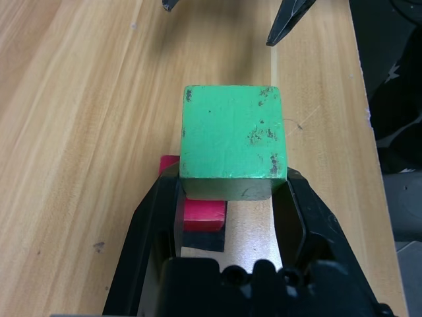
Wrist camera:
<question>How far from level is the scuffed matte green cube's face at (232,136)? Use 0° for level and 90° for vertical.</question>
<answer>7°</answer>
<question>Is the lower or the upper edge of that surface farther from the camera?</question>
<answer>The upper edge</answer>
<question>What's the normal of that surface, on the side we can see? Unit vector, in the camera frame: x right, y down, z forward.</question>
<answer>(0.00, -0.33, -0.94)</answer>
